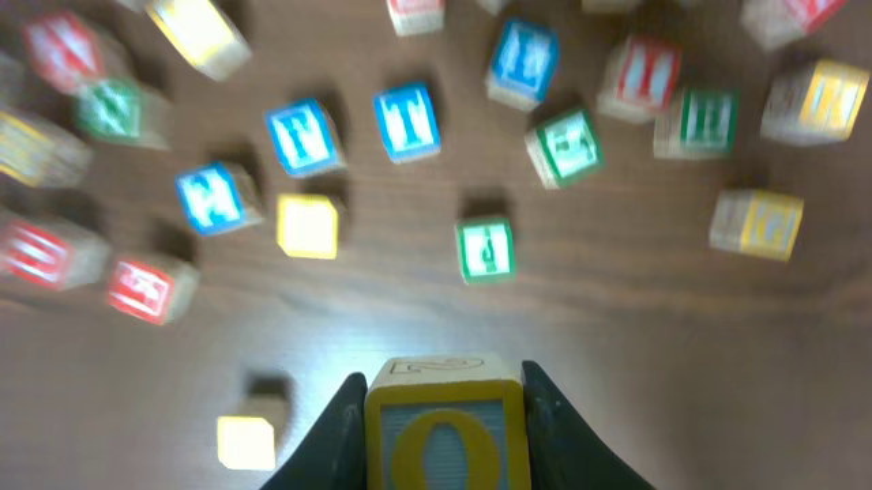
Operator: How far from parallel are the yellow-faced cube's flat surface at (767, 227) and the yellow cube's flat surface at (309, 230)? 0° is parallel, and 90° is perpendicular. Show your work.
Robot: Normal (right, down, forward): (-0.01, 0.10, -1.00)
Other normal: (-0.01, 0.13, -0.99)
Result: 2°
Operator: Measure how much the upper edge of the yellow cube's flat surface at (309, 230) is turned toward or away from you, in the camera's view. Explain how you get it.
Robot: Normal (right, down, forward): (-0.01, 0.13, -0.99)
Result: 6° toward me
